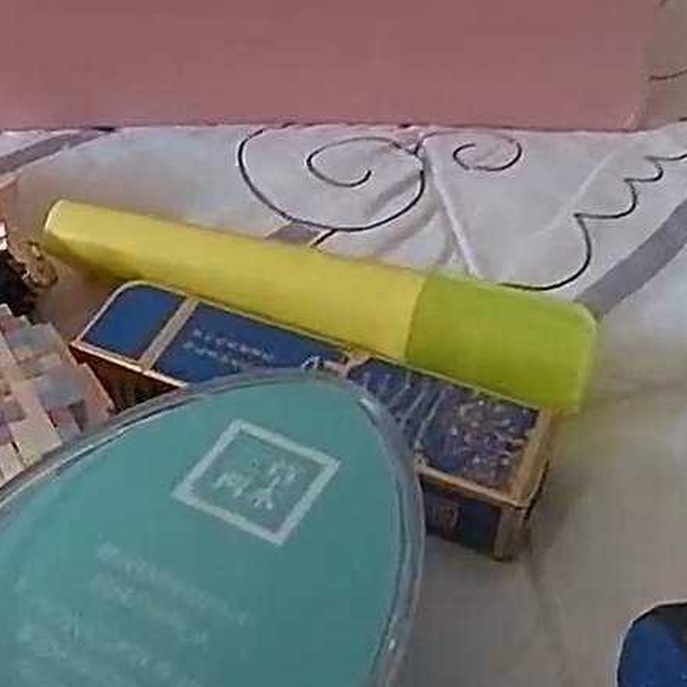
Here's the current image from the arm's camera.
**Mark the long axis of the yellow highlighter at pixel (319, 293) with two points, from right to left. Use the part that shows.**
(592, 368) and (45, 223)

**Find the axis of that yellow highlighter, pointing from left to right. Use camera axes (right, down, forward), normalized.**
x=0.93, y=0.26, z=-0.27

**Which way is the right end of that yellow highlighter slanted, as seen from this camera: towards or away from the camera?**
Towards

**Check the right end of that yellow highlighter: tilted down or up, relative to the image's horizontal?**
Down

